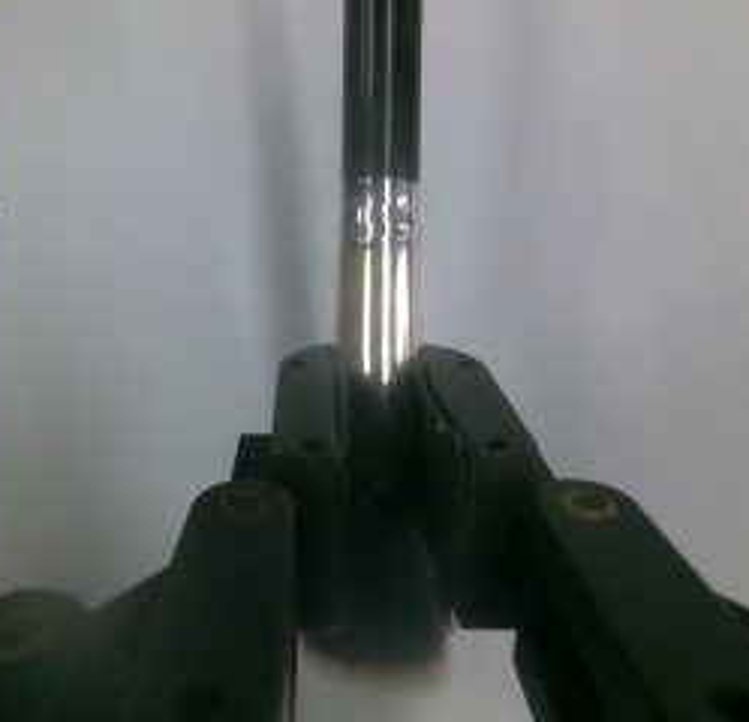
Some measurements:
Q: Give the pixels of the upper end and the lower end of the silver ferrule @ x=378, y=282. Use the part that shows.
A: x=378, y=178 and x=379, y=383
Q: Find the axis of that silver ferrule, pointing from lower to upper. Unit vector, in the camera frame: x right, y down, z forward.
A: x=-0.01, y=-0.99, z=-0.17
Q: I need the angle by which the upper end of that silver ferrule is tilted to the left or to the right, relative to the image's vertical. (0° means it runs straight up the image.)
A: 0°
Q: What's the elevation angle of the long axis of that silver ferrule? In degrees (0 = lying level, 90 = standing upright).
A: 21°
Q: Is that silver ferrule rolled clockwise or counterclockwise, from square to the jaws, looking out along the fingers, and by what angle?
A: 2° counterclockwise
